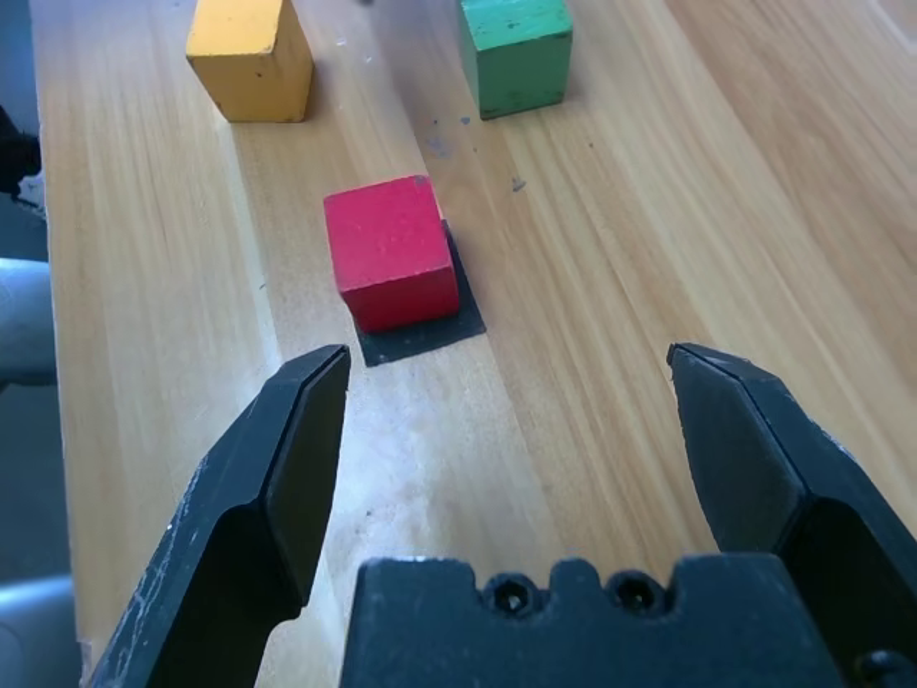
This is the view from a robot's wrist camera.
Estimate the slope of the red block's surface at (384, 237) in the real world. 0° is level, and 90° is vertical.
0 degrees
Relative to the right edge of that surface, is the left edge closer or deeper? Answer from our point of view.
deeper
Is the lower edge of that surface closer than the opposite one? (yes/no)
yes
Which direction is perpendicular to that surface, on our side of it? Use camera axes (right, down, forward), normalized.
[-0.08, -0.34, -0.94]
